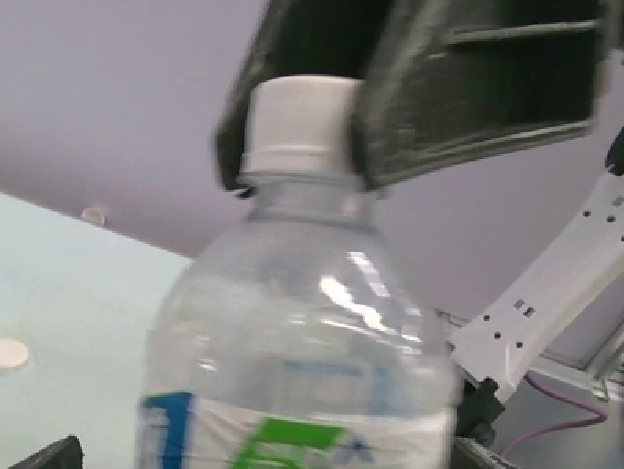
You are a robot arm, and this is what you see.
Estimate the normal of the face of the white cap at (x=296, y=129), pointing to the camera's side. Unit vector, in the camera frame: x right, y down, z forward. [-0.58, -0.04, -0.81]
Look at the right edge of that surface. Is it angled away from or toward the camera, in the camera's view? Toward the camera
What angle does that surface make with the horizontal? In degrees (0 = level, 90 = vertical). 75°
